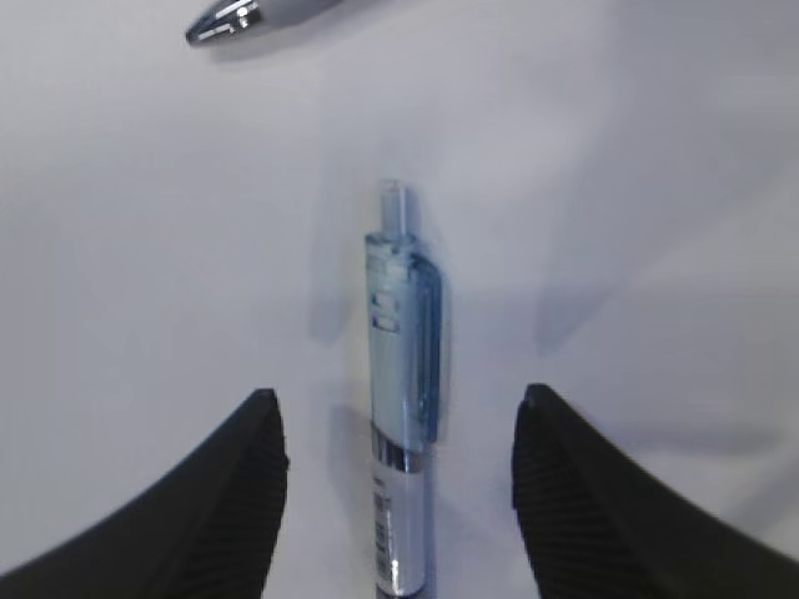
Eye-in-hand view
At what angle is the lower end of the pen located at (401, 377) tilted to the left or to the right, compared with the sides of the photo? 2 degrees right
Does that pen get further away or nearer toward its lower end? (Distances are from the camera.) further away
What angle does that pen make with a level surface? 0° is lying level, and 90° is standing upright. 1 degree
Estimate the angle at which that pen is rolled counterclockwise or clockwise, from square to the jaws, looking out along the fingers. 2 degrees CCW
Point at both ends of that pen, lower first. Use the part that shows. (407, 598) and (396, 181)
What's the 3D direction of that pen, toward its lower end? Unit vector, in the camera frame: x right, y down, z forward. (0.03, 0.96, 0.26)
